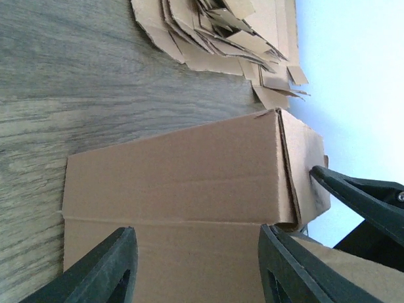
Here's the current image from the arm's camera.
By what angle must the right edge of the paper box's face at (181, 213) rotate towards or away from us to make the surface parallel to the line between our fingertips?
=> turn it away from us by 36 degrees
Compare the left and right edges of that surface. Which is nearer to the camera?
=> the right edge
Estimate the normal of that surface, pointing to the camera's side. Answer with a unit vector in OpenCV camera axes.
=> x=-0.58, y=-0.18, z=-0.80
